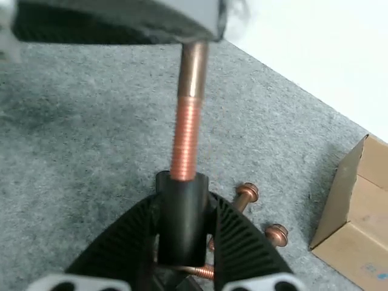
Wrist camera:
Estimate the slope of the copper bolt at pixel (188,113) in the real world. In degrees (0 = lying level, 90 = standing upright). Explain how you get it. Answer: Ends: upper (196,41); lower (181,180)
Axis, lower to upper (right, down, forward): [0.11, -0.97, -0.24]
Up: [0.26, -0.69, -0.68]
Result: 59°
